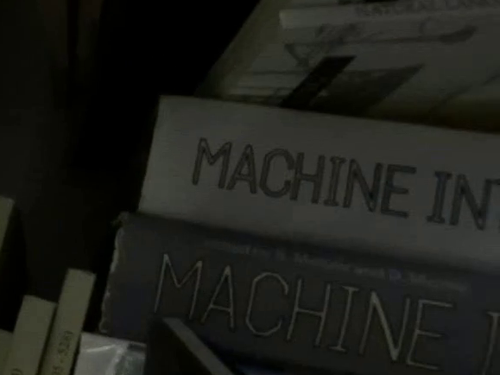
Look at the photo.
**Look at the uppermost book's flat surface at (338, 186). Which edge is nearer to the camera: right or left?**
the left edge

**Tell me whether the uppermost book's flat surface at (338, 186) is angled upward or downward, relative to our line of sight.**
upward

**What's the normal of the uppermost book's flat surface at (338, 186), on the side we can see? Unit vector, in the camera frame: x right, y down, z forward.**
(0.30, -0.31, -0.90)

